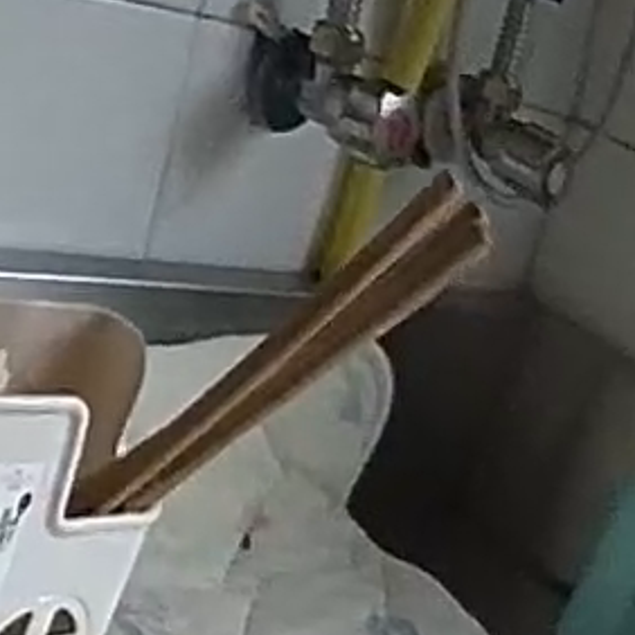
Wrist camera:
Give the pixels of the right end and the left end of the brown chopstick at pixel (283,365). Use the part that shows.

(477,203) and (79,520)

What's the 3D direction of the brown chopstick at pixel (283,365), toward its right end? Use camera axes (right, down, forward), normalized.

(0.78, -0.58, -0.21)

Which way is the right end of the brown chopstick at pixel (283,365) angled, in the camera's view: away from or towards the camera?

towards

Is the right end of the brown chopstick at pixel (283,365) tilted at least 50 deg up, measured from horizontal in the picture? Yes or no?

no

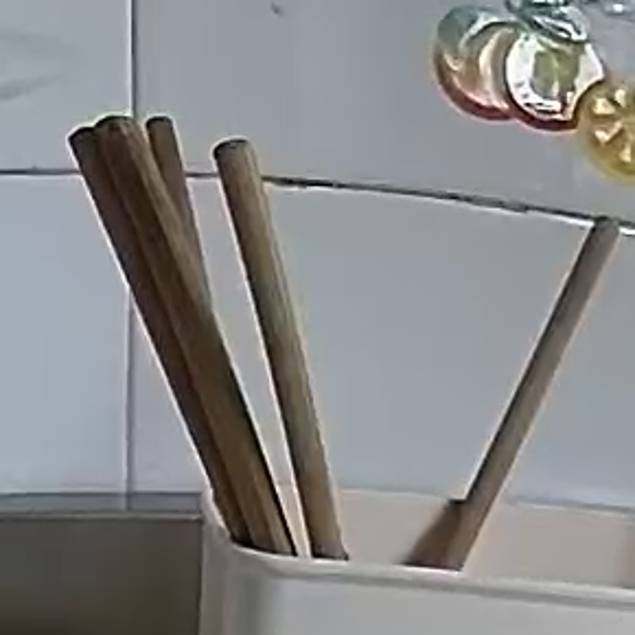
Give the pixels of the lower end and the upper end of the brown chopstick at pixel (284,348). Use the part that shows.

(328,559) and (232,140)

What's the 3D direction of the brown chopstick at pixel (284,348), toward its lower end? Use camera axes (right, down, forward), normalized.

(0.15, 0.84, 0.53)

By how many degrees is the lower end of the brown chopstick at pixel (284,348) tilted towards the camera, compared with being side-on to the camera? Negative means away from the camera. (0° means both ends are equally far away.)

-34

